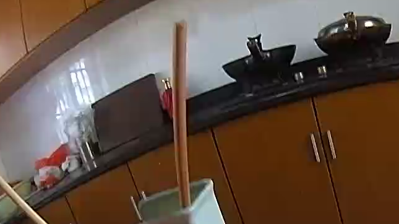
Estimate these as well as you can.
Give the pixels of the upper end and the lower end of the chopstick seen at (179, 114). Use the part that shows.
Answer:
(181, 21) and (186, 208)
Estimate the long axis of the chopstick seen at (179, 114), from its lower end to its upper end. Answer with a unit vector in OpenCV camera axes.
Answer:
x=-0.04, y=-0.91, z=-0.41
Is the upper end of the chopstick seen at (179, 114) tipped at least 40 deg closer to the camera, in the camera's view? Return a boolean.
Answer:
false
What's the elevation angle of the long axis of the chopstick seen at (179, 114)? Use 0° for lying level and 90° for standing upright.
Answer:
63 deg
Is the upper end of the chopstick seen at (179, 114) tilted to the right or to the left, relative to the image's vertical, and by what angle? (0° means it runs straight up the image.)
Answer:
left by 1 deg
